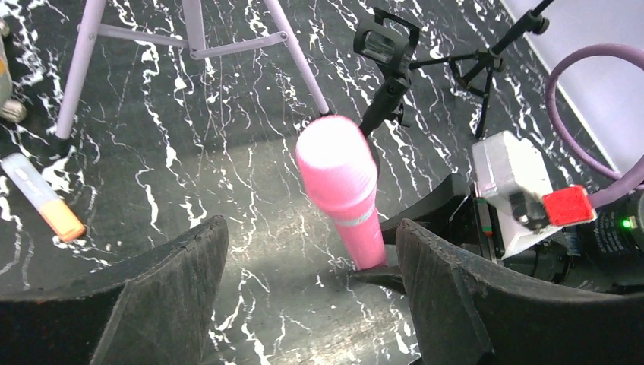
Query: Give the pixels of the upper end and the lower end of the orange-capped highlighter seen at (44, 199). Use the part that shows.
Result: (9, 155) and (76, 238)
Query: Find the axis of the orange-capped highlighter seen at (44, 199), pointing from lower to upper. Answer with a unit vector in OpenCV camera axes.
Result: x=-0.70, y=-0.70, z=0.14
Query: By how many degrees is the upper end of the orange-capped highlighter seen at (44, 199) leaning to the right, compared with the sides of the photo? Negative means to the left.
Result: -39
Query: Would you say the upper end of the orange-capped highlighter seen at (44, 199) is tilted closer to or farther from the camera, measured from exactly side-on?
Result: Farther from the camera
